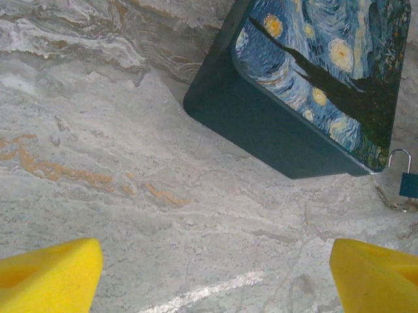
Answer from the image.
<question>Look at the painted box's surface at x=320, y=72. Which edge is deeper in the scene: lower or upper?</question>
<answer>the upper edge</answer>
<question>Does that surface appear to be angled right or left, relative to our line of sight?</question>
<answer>right</answer>
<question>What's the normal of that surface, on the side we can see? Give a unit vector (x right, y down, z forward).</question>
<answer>x=0.41, y=-0.15, z=-0.90</answer>
